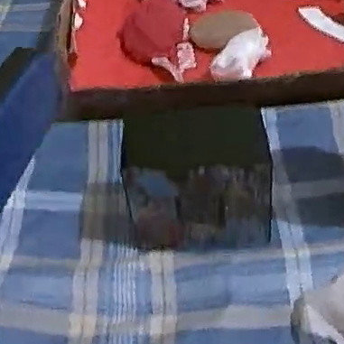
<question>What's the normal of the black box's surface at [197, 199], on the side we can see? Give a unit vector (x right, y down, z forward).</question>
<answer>x=0.01, y=0.71, z=-0.70</answer>
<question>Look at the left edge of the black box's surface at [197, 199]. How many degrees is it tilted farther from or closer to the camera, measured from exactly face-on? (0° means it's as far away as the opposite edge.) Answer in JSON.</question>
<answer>{"direction": "closer", "degrees": 5}</answer>
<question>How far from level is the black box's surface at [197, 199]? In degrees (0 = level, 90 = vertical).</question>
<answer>89°</answer>
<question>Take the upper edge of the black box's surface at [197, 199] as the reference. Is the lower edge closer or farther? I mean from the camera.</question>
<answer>Farther</answer>
